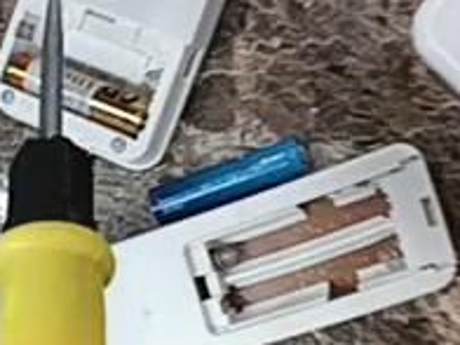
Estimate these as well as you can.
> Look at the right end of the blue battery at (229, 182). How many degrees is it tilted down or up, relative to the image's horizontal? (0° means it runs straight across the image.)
Up by 20°
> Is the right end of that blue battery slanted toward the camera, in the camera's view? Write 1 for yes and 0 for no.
1
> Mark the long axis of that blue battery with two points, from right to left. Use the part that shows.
(306, 153) and (151, 209)
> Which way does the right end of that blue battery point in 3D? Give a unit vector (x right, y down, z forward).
x=0.92, y=-0.33, z=-0.22
